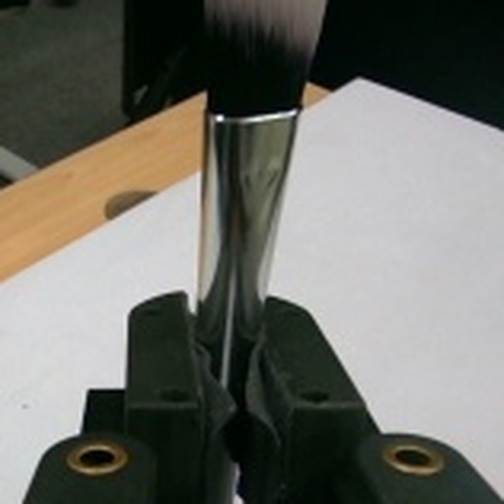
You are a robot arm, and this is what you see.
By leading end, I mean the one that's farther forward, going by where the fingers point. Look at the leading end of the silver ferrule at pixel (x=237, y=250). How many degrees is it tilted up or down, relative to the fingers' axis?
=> Down by 71 deg.
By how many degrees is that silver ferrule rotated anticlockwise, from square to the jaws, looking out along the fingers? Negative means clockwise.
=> -3
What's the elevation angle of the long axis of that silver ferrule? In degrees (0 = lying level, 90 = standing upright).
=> 79 deg.
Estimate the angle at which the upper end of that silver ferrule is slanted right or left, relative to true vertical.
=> 0 deg.
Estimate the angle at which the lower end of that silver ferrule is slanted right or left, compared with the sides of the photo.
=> Left by 7 deg.
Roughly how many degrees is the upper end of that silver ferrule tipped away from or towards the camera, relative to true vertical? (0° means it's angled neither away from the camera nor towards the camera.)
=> Away from the camera by 11 deg.
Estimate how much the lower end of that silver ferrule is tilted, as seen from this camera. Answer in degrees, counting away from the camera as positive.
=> 26
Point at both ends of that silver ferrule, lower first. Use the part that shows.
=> (x=220, y=383) and (x=256, y=106)
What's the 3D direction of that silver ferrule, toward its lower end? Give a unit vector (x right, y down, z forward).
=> x=-0.12, y=0.90, z=0.42
